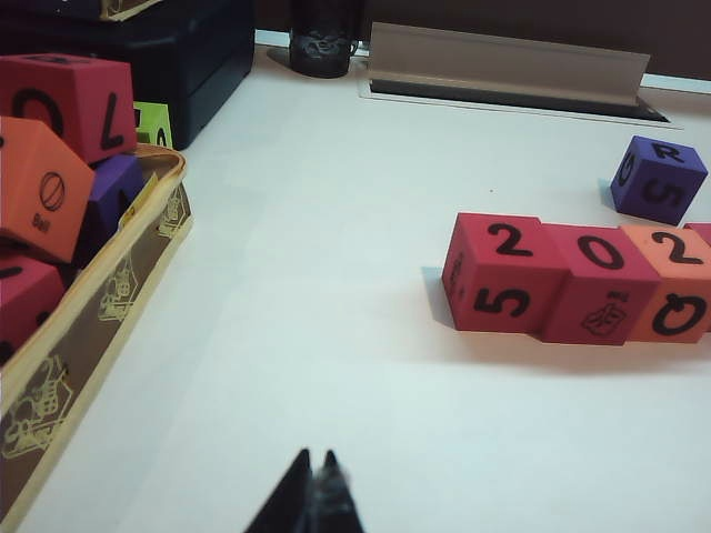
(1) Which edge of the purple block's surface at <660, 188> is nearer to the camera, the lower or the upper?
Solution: upper
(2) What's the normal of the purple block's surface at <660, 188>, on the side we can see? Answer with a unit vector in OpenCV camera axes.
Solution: x=-0.29, y=0.56, z=-0.77
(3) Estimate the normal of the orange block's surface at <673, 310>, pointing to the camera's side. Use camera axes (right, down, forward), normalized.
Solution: x=0.04, y=0.63, z=-0.78
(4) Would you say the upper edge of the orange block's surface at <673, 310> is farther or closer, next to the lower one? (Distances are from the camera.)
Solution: closer
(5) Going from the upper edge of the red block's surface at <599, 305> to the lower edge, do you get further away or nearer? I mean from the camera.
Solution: further away
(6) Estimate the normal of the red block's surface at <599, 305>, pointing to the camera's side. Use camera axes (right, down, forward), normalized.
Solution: x=0.03, y=0.61, z=-0.79
